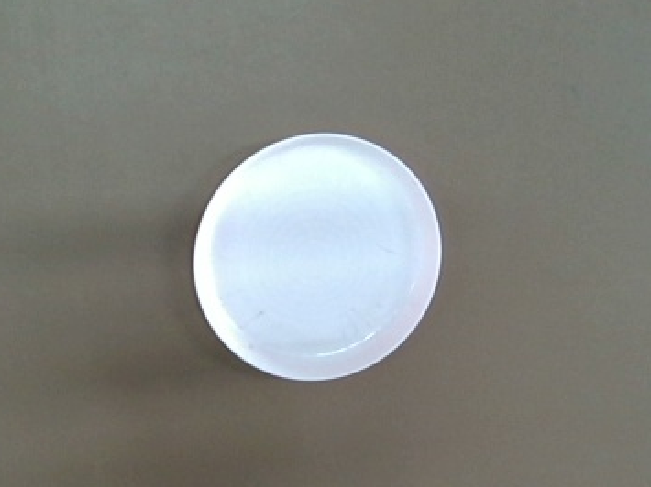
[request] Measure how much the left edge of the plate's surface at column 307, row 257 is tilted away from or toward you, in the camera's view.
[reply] 11 degrees toward.
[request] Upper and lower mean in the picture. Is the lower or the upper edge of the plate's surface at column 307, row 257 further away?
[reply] Lower.
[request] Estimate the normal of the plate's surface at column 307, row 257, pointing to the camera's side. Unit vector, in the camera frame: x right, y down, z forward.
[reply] [0.20, 0.19, -0.96]
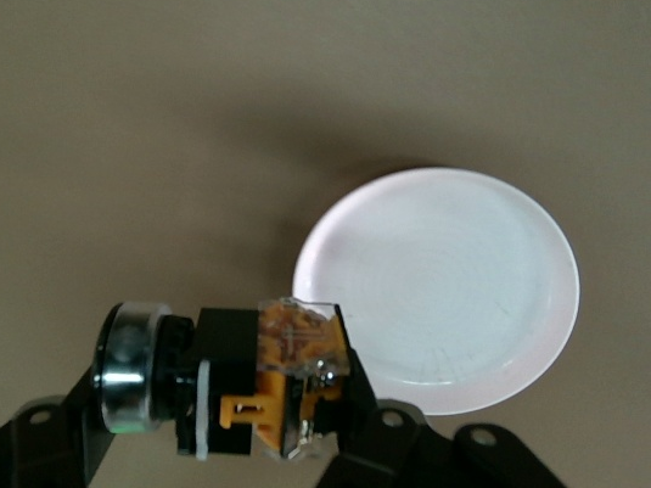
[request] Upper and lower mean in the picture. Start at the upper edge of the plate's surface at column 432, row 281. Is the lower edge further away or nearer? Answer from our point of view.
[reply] Further away.
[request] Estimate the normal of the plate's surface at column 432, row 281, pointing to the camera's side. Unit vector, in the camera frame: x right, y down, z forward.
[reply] [-0.05, 0.37, -0.93]
